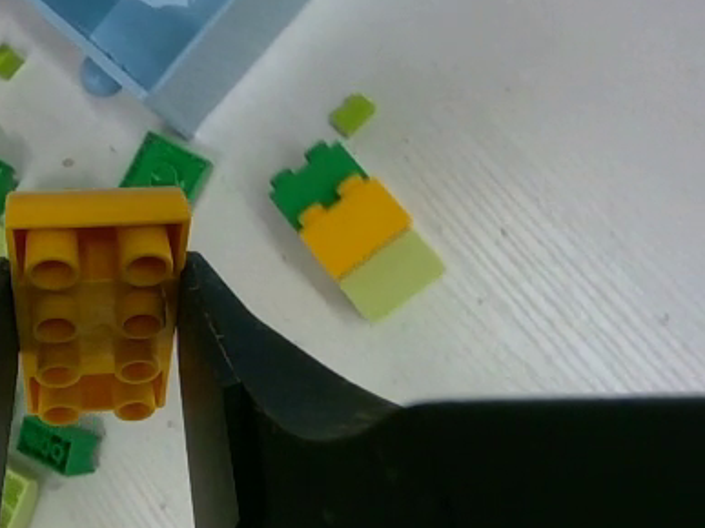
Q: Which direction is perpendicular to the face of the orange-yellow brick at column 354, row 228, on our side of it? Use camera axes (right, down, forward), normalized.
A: [-0.02, -0.02, -1.00]
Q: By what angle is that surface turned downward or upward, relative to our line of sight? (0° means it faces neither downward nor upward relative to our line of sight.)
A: Upward by 4°.
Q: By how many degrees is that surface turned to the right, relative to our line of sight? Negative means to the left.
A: -1
